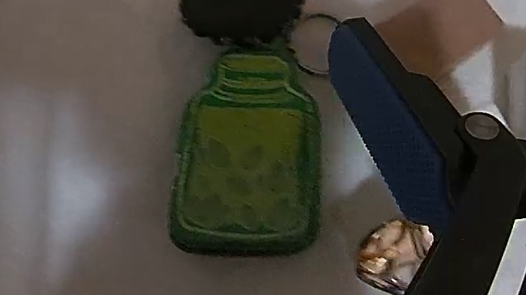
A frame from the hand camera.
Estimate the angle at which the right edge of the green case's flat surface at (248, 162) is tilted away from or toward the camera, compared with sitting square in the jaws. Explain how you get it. Normal (right, down, forward): x=0.06, y=-0.26, z=-0.96
Line between the fingertips: x=0.97, y=-0.06, z=0.24
Result: Toward the camera by 9 deg
